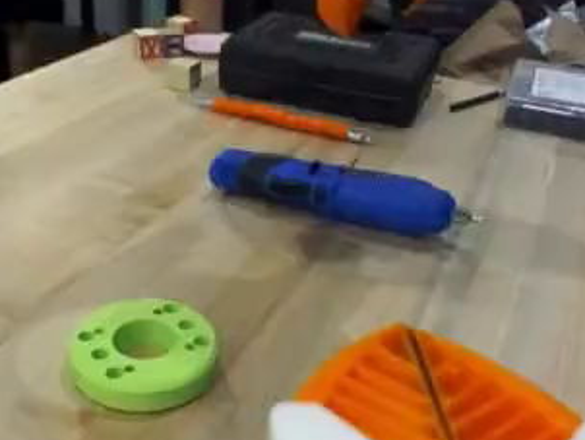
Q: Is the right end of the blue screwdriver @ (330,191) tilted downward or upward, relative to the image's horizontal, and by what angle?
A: 13 degrees downward
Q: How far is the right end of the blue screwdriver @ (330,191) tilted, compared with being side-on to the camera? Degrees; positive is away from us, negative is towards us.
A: -14
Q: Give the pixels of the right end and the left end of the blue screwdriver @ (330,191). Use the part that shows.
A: (454,219) and (210,164)
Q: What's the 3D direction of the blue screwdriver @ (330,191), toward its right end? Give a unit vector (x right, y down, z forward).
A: [0.93, 0.23, -0.27]
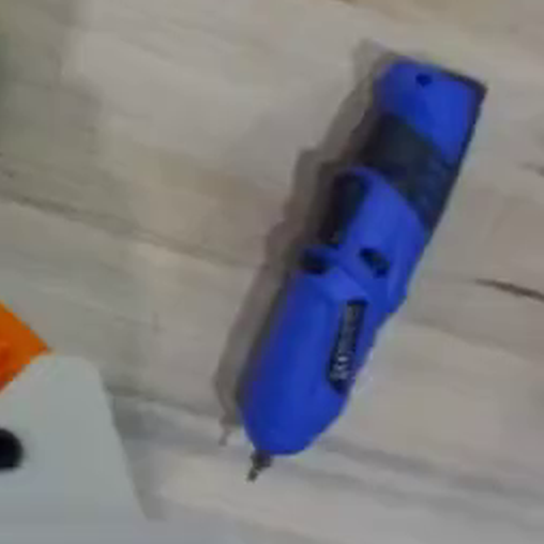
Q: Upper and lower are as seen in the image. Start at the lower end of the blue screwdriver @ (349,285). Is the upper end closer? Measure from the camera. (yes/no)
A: Yes
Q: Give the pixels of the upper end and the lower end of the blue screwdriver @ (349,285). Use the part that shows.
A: (453,70) and (254,481)
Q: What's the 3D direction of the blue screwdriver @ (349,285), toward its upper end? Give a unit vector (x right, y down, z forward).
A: [0.37, -0.91, -0.19]
